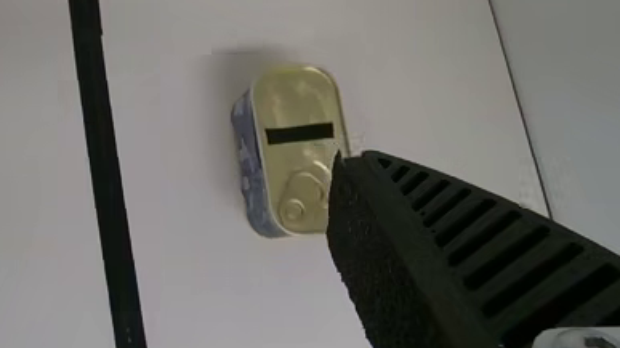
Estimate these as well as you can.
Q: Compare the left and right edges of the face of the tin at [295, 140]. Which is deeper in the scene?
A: the right edge
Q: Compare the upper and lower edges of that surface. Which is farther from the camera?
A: the upper edge
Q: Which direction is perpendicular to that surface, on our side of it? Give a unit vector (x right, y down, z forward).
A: x=0.39, y=-0.17, z=-0.91
